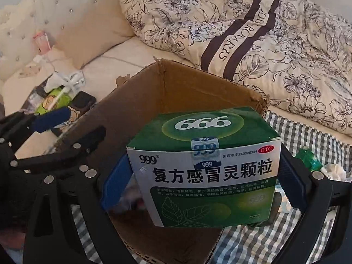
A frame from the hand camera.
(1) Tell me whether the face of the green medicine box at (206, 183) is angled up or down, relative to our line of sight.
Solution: down
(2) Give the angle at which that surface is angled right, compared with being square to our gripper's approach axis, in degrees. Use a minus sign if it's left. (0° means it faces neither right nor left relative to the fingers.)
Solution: -1
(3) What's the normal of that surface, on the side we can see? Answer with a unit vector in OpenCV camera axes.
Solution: [-0.18, 0.32, -0.93]
